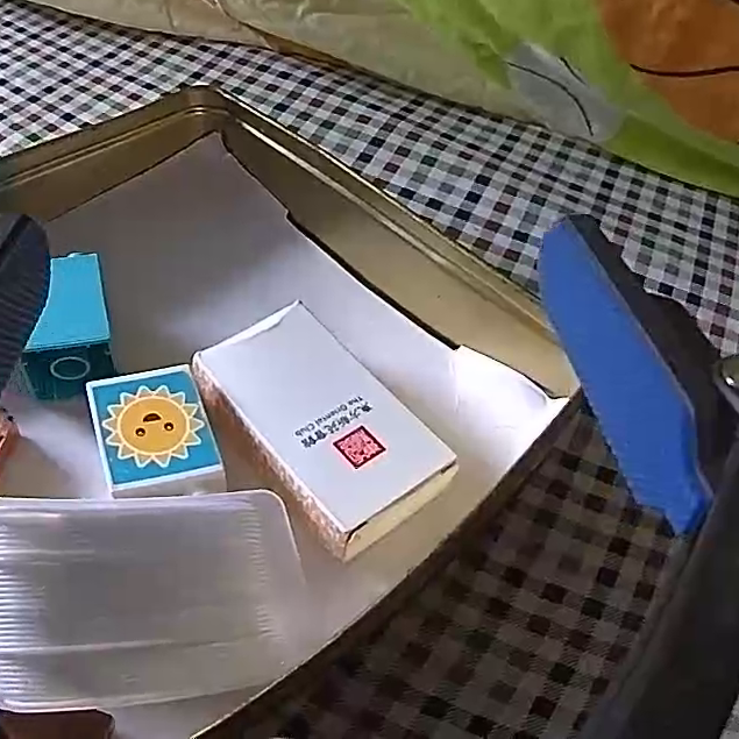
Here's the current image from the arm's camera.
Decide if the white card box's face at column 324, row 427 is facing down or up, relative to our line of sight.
Up
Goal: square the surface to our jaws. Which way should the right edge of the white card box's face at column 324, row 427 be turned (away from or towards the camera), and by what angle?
0 deg
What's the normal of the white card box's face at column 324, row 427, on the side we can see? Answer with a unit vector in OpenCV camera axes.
(0.08, -0.57, -0.82)
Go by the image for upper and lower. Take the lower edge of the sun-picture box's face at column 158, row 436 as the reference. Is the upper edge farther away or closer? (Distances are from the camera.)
Farther away
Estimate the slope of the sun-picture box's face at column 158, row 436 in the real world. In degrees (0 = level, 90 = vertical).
2 deg
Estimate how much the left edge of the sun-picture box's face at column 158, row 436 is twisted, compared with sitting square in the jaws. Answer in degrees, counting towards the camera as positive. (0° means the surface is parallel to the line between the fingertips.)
0
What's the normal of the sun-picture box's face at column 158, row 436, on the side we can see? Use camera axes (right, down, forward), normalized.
(0.08, -0.54, -0.83)
